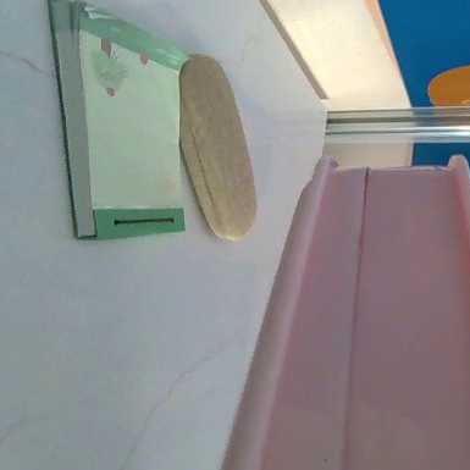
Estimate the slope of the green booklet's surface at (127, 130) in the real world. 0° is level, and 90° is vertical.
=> 2 degrees
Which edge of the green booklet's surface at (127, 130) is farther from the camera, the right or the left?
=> The right edge
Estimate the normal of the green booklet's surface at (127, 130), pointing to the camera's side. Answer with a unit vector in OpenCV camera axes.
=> [0.85, 0.04, -0.52]
